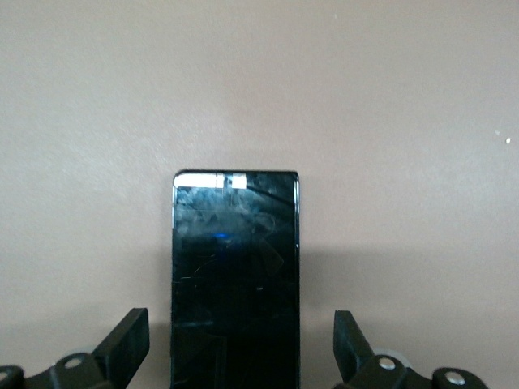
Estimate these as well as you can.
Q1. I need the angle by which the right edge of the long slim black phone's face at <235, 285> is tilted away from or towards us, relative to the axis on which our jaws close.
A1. 5° away

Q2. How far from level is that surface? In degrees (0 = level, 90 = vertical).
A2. 3°

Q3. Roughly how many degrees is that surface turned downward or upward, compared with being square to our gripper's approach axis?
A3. 8° up

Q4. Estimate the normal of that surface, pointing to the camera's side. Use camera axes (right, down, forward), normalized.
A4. [0.07, -0.07, -1.00]

